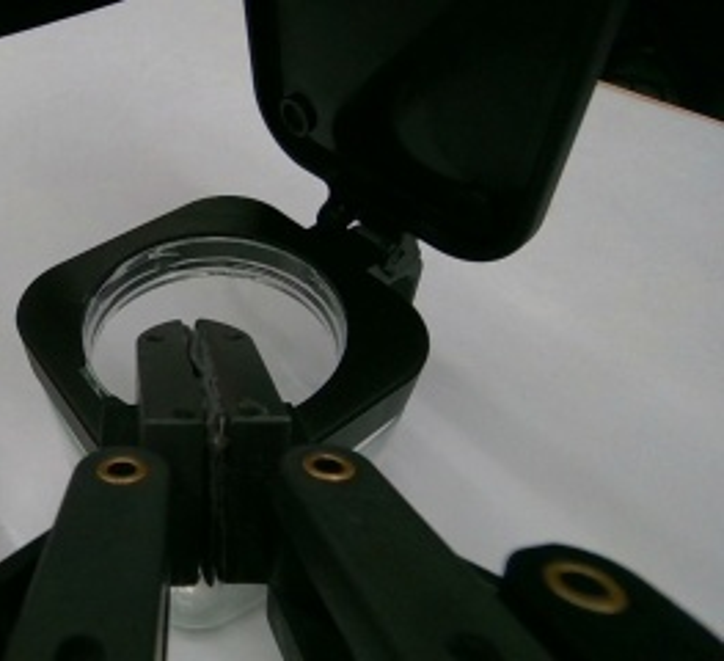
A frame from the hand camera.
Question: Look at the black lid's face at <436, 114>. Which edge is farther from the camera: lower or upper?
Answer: Lower.

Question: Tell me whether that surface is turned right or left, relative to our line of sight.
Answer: Left.

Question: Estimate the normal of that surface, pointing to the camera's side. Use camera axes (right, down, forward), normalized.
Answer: (-0.65, 0.43, -0.63)

